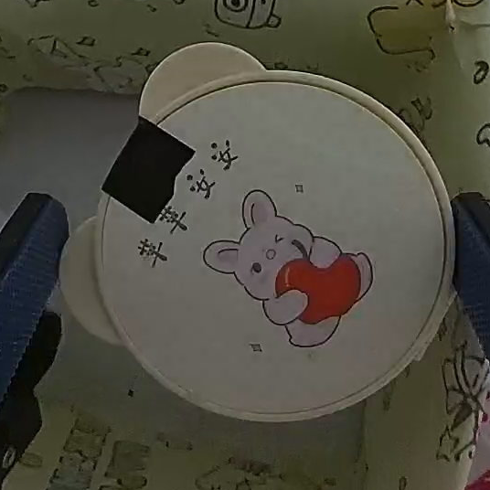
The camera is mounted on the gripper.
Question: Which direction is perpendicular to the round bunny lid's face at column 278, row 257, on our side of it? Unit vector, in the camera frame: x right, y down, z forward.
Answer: [-0.08, 0.11, -0.99]

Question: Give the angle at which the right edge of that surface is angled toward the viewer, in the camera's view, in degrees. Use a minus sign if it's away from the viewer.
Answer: 1

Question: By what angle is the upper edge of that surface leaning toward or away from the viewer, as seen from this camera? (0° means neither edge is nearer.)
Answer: 8 deg toward the viewer

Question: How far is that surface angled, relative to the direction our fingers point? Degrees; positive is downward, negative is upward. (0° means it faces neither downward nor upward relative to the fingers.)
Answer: -28

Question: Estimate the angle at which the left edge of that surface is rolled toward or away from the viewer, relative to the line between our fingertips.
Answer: 4 deg away from the viewer

